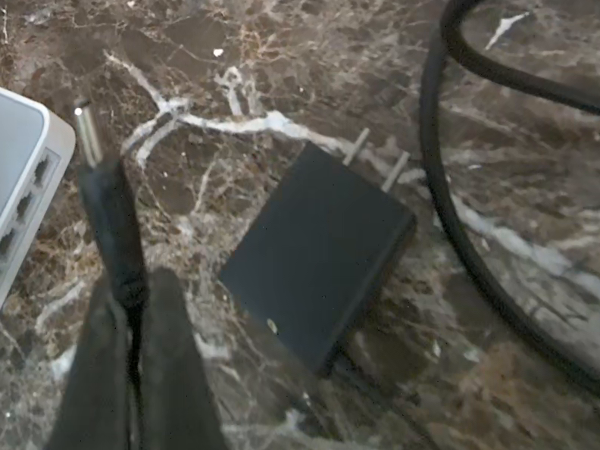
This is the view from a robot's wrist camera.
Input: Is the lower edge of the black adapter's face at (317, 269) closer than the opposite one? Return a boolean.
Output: True
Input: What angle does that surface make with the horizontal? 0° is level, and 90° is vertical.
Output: 2°
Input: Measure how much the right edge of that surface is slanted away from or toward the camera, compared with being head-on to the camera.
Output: 8° toward
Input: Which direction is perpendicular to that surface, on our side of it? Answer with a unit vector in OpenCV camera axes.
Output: x=-0.15, y=-0.24, z=-0.96
